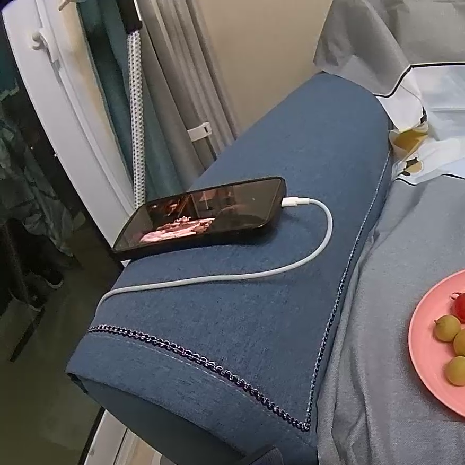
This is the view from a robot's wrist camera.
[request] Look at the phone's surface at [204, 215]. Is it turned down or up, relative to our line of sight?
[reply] up
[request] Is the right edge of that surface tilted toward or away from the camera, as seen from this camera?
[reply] toward
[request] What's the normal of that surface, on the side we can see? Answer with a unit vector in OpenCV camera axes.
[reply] [-0.32, -0.76, -0.56]
